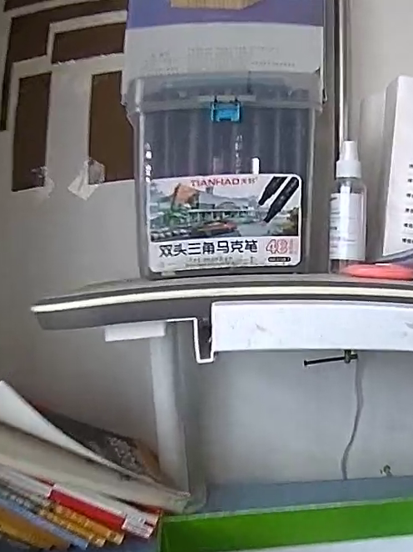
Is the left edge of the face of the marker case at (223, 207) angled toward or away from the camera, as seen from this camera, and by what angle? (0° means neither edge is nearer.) toward by 2 deg
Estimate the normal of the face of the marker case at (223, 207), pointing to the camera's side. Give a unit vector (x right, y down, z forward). (0.00, 0.01, -1.00)
